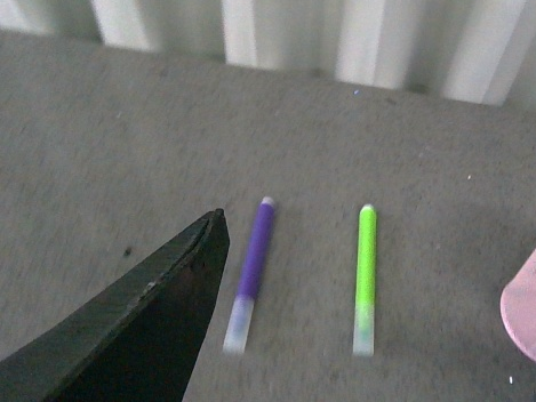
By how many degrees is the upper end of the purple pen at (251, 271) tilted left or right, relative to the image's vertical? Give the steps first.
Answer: Ends: upper (269, 197); lower (232, 353)
Result: right by 13°
